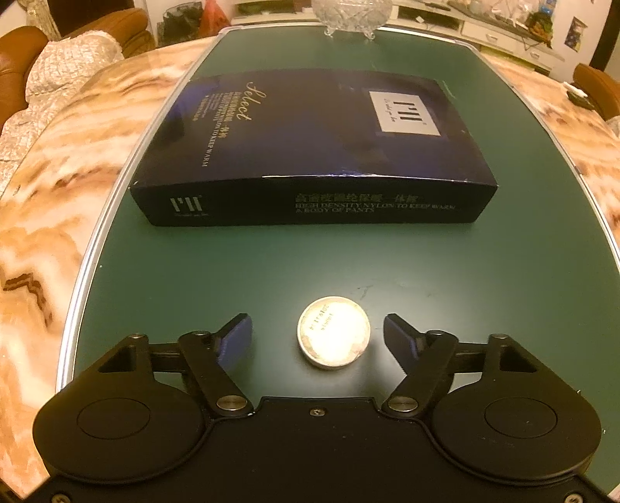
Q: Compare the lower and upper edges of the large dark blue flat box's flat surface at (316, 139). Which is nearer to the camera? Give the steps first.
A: Normal (right, down, forward): (0.00, -0.48, -0.88)
Result: The lower edge.
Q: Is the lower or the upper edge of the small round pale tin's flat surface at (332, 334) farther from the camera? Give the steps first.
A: Normal (right, down, forward): (0.00, -0.49, -0.87)
Result: The upper edge.
